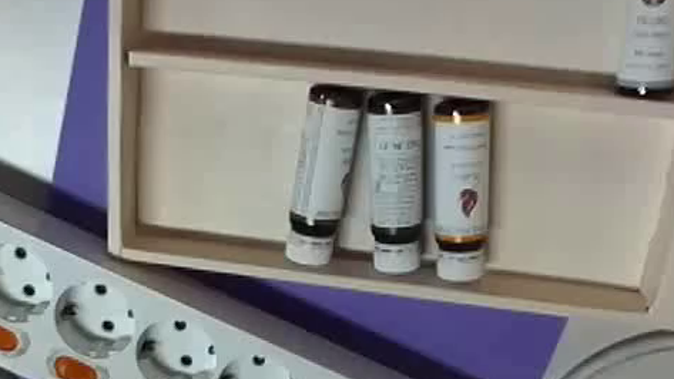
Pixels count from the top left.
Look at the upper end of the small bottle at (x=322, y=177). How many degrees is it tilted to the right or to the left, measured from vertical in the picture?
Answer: 10 deg to the right
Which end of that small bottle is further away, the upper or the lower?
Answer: the lower end
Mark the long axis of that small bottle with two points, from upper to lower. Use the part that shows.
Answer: (x=338, y=86) and (x=307, y=264)
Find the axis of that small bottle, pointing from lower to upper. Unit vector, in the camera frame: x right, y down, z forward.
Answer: [0.17, -0.96, -0.24]
